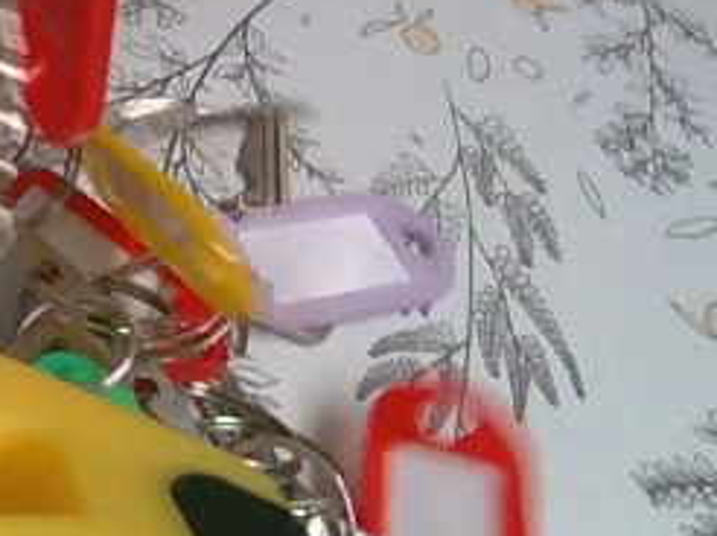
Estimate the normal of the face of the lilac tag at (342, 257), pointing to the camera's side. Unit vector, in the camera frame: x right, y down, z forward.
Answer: x=0.42, y=-0.56, z=-0.72
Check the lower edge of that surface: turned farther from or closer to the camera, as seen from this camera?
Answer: closer
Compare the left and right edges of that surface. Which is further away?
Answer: right
